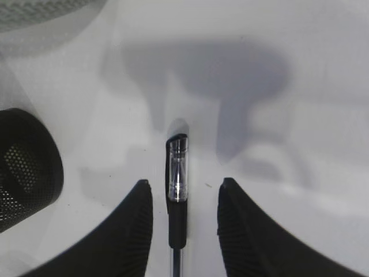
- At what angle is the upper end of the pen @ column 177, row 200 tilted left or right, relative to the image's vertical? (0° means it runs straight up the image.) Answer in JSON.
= {"direction": "none", "degrees": 0}
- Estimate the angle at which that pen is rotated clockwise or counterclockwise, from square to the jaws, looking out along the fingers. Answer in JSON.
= {"direction": "none", "degrees": 0}
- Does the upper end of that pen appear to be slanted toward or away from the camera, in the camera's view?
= toward
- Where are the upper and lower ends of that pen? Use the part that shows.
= column 176, row 134 and column 177, row 276
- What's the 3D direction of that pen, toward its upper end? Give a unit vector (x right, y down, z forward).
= [0.00, -0.94, -0.35]
